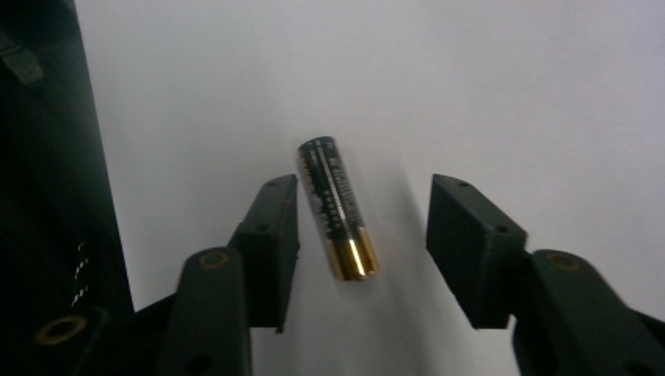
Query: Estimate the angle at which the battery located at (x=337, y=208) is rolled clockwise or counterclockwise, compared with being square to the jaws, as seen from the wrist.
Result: counterclockwise by 22°
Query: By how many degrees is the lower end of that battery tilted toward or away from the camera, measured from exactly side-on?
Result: toward by 4°
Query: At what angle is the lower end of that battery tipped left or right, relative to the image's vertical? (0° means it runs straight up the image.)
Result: right by 20°
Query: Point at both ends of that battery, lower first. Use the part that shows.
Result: (x=362, y=279) and (x=312, y=139)
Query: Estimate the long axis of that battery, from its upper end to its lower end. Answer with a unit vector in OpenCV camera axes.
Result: x=0.34, y=0.93, z=-0.14
